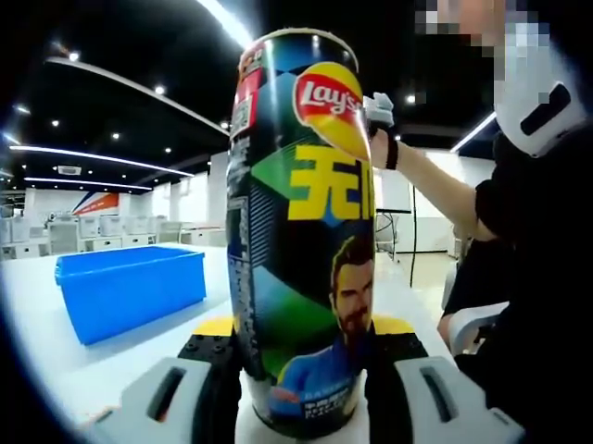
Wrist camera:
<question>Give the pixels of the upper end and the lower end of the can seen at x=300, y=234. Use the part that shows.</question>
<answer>x=295, y=28 and x=308, y=438</answer>
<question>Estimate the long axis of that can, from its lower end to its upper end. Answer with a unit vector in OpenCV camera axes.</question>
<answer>x=-0.03, y=-1.00, z=0.01</answer>
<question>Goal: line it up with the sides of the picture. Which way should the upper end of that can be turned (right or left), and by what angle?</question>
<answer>turn it right by 2°</answer>
